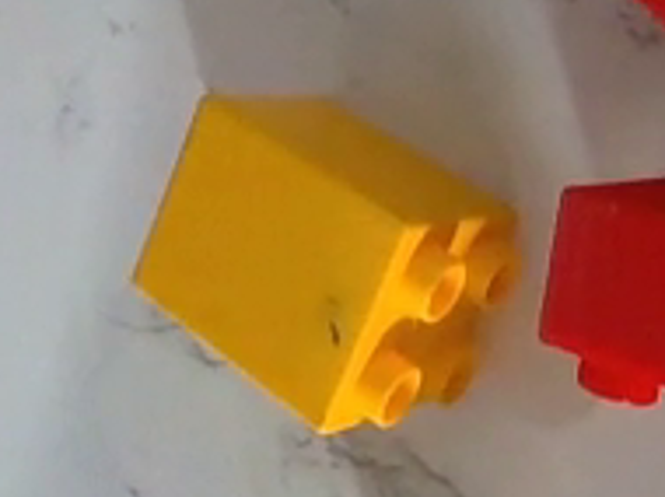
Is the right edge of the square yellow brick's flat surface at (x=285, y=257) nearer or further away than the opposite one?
Nearer
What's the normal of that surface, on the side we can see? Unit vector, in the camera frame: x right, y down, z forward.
x=-0.56, y=0.07, z=-0.83
